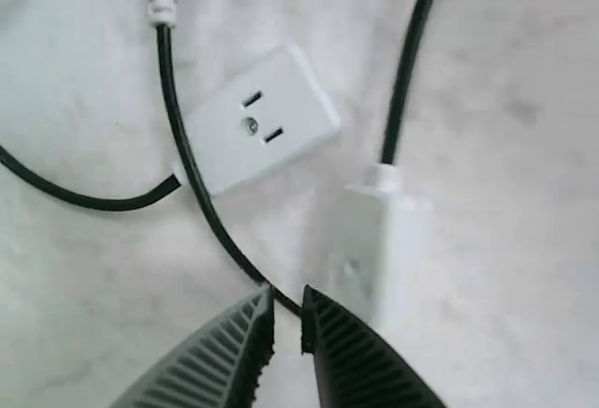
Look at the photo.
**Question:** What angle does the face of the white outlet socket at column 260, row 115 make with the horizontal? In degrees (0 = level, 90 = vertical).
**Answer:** 10°

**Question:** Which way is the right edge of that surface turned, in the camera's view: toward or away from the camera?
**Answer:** Toward the camera

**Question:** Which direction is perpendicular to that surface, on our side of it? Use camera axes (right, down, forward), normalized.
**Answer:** x=-0.31, y=0.20, z=-0.93

